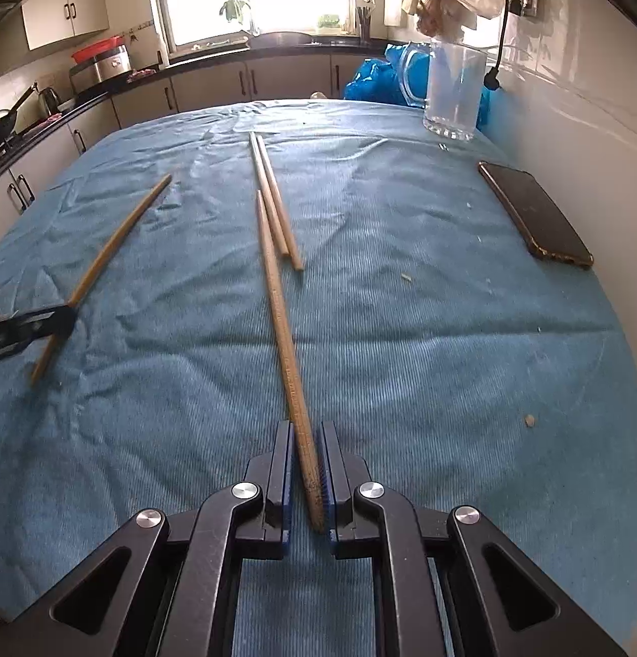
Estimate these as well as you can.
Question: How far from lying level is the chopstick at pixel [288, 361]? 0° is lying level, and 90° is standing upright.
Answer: 2 deg

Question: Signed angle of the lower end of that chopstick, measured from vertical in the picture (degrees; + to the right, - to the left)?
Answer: 11

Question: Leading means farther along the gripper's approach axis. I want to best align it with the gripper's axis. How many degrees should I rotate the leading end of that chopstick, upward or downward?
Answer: turn it 42 deg downward

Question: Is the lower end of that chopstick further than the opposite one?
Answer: no

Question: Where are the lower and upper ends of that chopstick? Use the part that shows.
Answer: [323, 531] and [256, 191]

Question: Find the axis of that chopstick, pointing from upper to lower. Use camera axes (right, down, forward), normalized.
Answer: [0.22, 0.79, -0.58]

